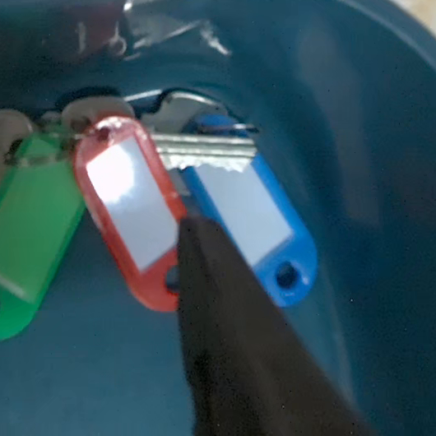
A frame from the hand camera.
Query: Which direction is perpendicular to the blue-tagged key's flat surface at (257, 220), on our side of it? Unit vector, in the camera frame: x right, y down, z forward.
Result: x=0.29, y=0.08, z=-0.95
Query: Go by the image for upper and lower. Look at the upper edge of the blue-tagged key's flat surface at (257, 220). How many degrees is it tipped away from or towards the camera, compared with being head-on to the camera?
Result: Towards by 5 degrees
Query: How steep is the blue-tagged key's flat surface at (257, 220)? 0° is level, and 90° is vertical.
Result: 6 degrees
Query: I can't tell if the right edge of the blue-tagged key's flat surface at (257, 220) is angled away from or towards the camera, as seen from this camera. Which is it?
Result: Away
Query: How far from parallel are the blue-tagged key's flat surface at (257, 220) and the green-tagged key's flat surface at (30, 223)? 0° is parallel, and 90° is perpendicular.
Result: 6 degrees
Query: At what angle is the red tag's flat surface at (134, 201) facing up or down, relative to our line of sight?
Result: Down by 9 degrees
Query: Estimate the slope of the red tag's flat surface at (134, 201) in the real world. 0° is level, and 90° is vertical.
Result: 6 degrees
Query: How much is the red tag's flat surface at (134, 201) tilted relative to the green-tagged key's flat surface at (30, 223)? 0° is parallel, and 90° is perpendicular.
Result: 6 degrees
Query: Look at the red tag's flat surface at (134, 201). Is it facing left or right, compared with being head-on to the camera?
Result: Right
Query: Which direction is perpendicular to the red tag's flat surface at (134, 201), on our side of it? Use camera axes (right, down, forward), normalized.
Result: x=0.38, y=0.16, z=-0.91
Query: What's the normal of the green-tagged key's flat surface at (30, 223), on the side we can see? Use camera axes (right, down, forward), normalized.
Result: x=0.39, y=0.05, z=-0.92
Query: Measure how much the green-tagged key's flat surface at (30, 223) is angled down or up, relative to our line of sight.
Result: Down by 5 degrees
